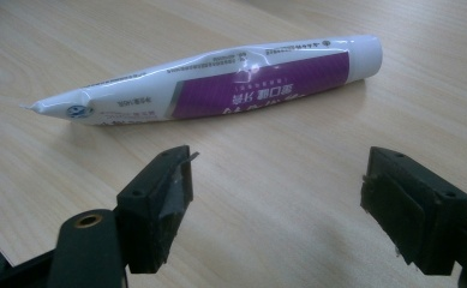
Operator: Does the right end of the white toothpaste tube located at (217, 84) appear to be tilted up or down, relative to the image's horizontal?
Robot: up
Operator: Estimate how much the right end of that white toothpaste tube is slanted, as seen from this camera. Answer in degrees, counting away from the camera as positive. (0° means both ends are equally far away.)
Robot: 5
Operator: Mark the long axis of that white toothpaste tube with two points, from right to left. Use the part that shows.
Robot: (381, 55) and (32, 118)
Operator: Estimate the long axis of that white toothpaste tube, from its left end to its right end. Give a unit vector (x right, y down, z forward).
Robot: [0.97, -0.21, 0.08]
